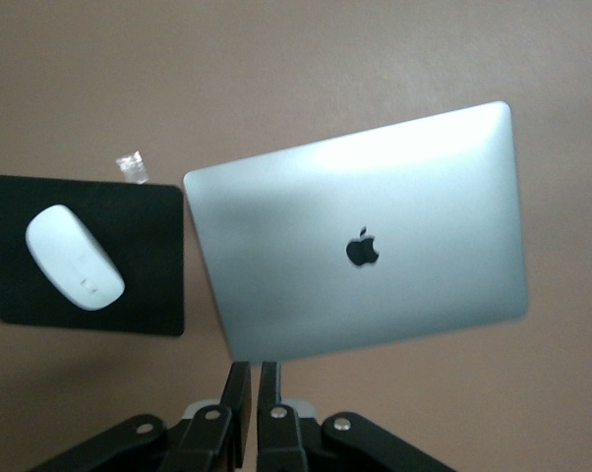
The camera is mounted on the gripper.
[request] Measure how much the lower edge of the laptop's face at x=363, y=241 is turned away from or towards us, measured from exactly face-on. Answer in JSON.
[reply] {"direction": "away", "degrees": 13}
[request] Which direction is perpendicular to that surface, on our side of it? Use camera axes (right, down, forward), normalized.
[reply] x=0.00, y=0.21, z=-0.98
